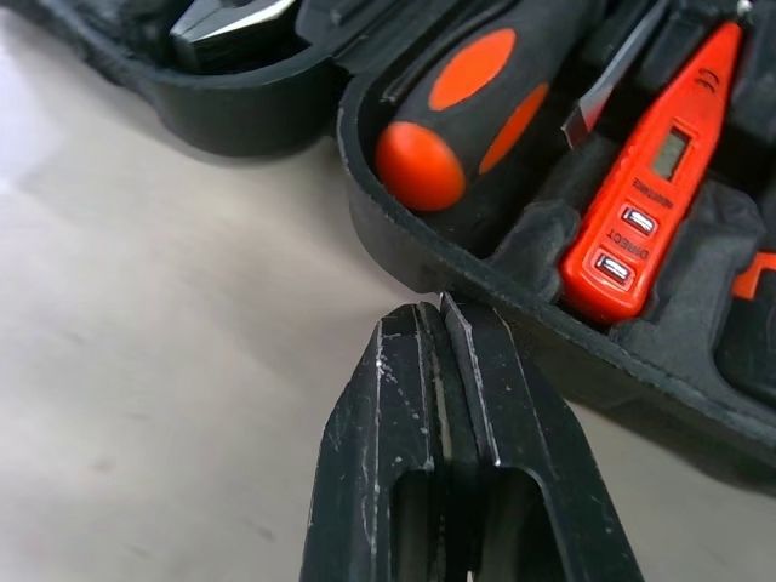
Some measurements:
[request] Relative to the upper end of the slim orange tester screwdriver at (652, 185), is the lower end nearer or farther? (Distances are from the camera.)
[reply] nearer
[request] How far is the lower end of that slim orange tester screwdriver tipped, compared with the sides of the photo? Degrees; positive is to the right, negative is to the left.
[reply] -28
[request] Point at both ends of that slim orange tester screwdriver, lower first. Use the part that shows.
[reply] (585, 315) and (738, 22)
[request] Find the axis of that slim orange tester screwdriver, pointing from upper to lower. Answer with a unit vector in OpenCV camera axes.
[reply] [-0.55, 0.77, -0.32]
